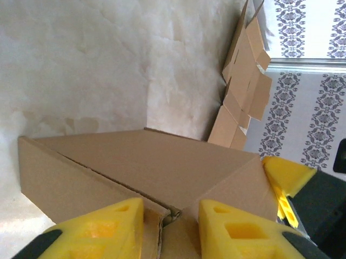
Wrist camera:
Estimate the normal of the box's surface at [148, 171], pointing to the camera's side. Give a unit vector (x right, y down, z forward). (0.08, -0.98, -0.16)
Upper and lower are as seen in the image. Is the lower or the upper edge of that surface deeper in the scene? upper
